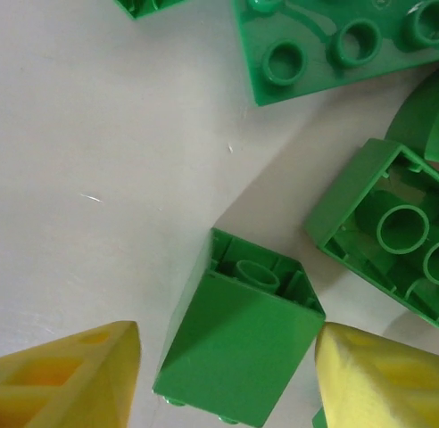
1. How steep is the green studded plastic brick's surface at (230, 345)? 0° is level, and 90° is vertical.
2°
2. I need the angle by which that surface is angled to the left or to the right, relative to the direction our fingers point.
2° left
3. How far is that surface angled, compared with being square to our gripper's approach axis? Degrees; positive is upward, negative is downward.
11
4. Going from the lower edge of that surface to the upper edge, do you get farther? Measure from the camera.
no
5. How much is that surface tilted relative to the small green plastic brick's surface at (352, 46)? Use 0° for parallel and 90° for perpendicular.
4°
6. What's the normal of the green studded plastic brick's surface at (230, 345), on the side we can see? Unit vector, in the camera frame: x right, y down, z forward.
[-0.06, 0.27, -0.96]
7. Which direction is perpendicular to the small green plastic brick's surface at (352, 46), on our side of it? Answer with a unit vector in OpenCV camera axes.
[-0.05, 0.34, -0.94]
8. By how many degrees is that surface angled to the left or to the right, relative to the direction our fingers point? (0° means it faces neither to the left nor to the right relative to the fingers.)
1° left
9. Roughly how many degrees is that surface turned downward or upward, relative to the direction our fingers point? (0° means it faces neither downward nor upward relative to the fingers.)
7° up
